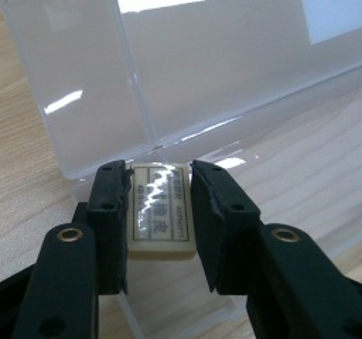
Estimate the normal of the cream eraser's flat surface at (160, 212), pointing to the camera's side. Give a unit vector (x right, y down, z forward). x=0.17, y=-0.58, z=-0.80
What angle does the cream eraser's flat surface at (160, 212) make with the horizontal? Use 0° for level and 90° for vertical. 4°
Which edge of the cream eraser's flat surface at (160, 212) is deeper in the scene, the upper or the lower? the upper edge
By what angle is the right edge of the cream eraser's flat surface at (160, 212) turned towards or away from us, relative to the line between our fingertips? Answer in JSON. {"direction": "away", "degrees": 2}
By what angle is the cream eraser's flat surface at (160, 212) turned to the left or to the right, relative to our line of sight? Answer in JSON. {"direction": "right", "degrees": 8}
